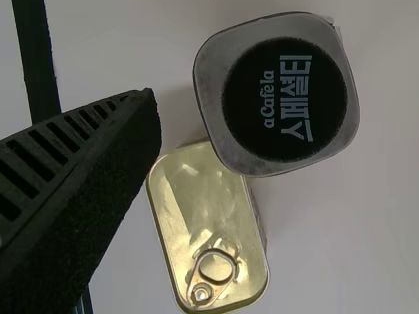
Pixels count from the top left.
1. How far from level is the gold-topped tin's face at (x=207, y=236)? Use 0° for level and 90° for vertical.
4°
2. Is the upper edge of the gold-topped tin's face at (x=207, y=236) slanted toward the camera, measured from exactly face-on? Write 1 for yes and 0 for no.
1
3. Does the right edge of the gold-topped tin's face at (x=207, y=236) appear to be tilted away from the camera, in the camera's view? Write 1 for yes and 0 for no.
0
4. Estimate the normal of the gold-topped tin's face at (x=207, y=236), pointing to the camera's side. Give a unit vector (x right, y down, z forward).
(-0.17, 0.22, -0.96)
